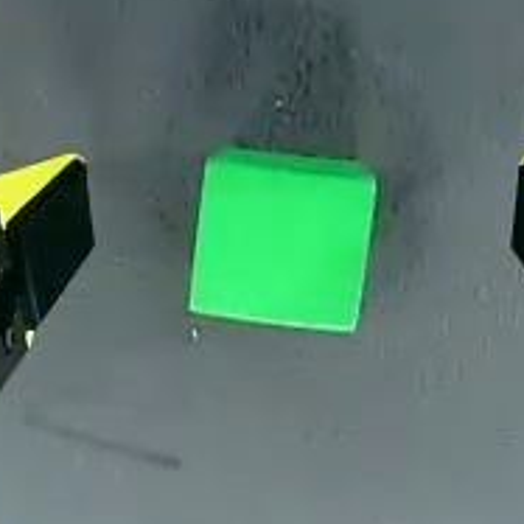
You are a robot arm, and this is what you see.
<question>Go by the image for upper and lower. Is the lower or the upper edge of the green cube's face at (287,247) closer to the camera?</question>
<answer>The upper edge</answer>
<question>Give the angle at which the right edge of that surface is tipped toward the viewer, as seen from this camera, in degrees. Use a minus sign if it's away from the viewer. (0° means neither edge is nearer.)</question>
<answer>1</answer>
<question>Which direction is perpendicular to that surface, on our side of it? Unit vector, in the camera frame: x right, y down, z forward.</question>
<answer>[-0.05, 0.26, -0.96]</answer>
